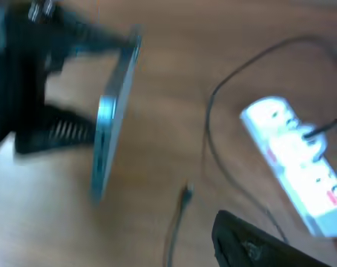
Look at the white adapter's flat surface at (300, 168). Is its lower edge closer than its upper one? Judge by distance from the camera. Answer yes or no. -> yes
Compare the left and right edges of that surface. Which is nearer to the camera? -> left
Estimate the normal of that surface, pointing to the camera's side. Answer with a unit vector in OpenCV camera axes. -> x=0.22, y=-0.28, z=-0.93
